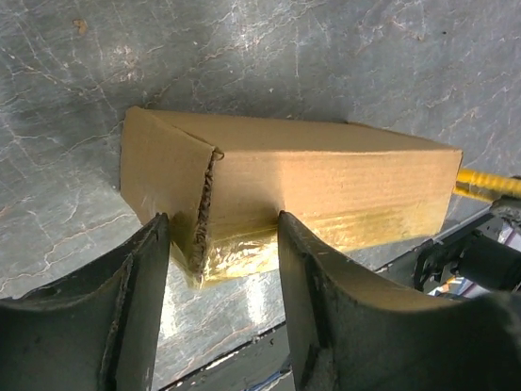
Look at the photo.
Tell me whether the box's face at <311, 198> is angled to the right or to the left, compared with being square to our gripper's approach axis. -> Right
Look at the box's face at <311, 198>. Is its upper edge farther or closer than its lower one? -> Closer
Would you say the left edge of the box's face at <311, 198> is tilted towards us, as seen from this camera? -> Yes
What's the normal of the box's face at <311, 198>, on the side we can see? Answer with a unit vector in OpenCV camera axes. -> [0.59, 0.28, -0.76]
